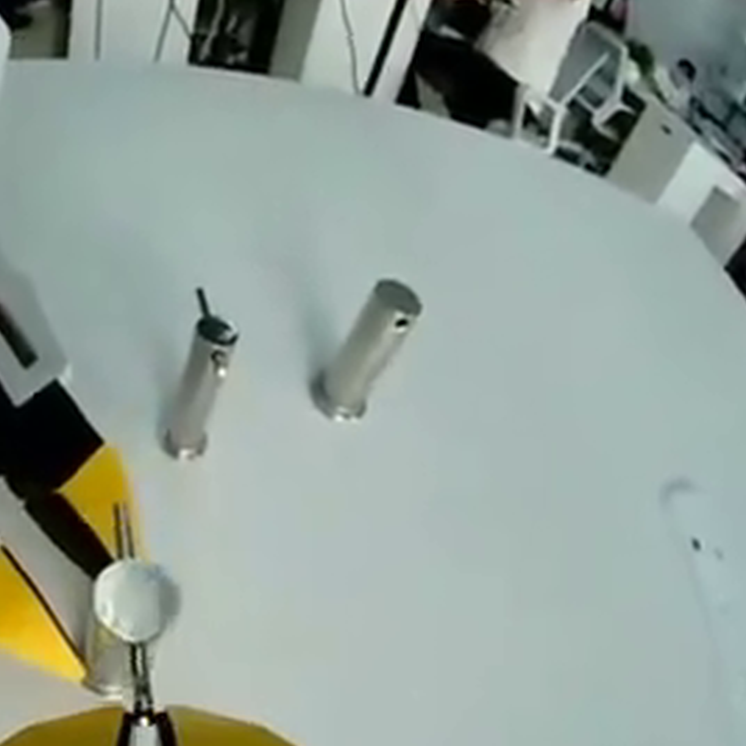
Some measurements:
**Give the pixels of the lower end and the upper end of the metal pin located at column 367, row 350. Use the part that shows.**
column 326, row 414 and column 406, row 286

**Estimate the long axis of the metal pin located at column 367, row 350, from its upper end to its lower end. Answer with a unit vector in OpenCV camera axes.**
(-0.44, 0.64, 0.63)

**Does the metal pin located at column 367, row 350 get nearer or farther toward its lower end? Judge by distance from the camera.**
Farther.

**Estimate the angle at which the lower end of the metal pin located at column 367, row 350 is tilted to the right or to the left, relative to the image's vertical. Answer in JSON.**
{"direction": "left", "degrees": 32}

